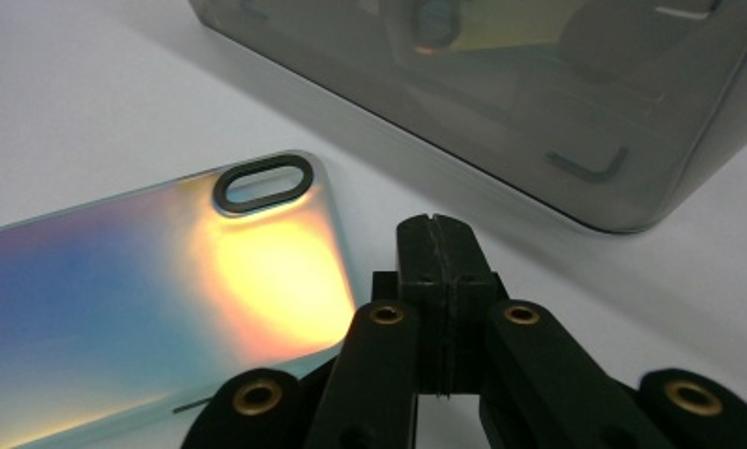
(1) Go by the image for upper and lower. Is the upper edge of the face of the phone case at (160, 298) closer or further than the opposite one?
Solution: Further
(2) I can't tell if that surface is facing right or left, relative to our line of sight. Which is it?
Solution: Left
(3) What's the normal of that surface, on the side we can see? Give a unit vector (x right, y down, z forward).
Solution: [-0.13, -0.48, -0.87]
